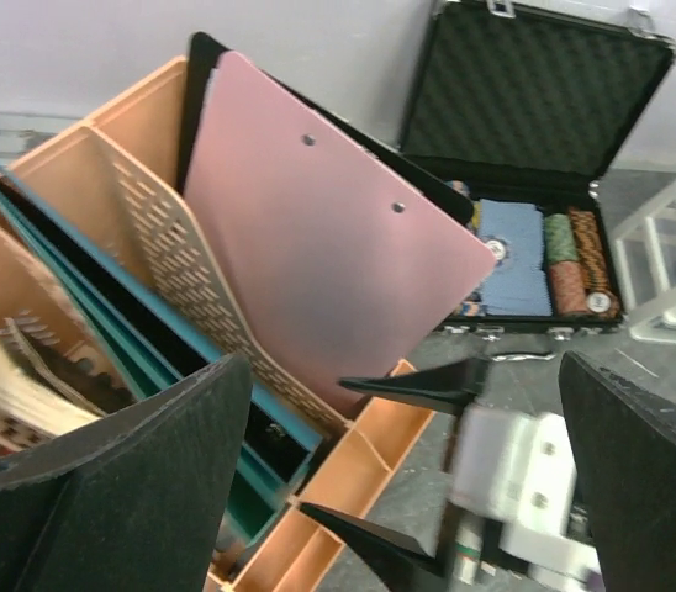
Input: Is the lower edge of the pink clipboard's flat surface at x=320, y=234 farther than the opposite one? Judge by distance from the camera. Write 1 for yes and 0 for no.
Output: 1
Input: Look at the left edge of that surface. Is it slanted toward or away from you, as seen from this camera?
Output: Away from me
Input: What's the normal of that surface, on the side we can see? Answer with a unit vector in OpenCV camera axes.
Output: x=-0.48, y=0.60, z=-0.65
